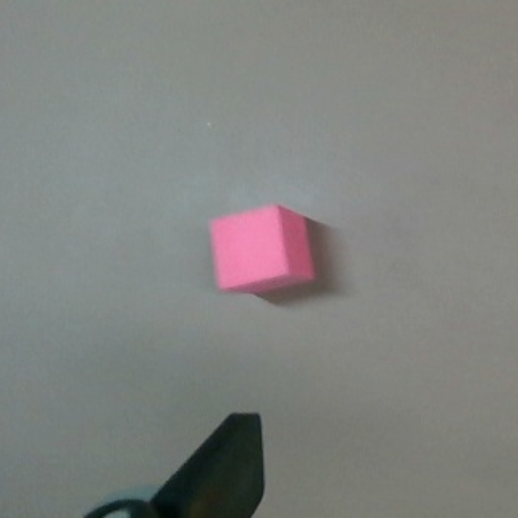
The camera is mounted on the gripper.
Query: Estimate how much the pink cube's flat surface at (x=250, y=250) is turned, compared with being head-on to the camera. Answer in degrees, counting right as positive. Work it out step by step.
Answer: Normal (right, down, forward): x=-0.43, y=-0.09, z=-0.90
Result: -26
